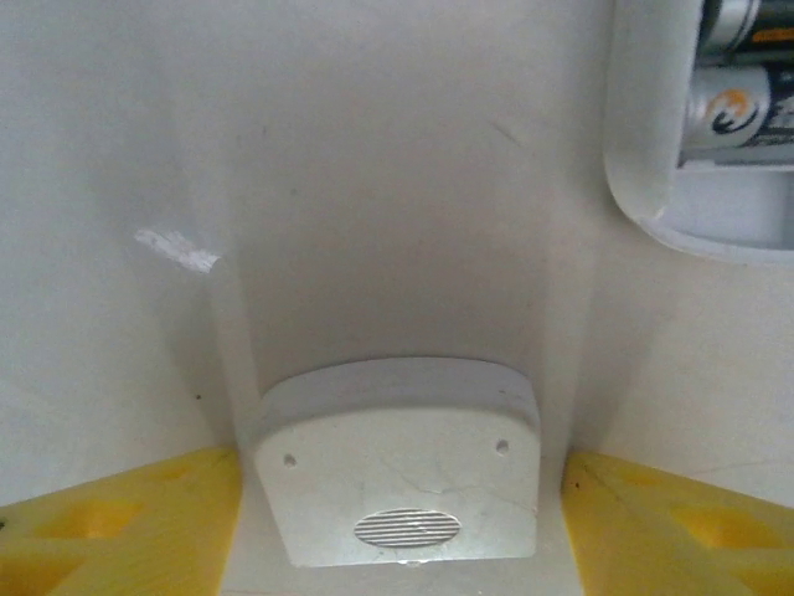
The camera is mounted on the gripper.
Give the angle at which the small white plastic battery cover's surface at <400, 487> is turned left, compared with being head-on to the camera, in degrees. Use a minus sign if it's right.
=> 0
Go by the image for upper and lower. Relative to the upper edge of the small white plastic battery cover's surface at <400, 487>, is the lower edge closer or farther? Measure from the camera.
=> Farther
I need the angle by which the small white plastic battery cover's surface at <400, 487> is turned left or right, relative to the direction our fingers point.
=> 0°
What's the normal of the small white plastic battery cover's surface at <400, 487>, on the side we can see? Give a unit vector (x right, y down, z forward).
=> (0.00, 0.42, -0.91)
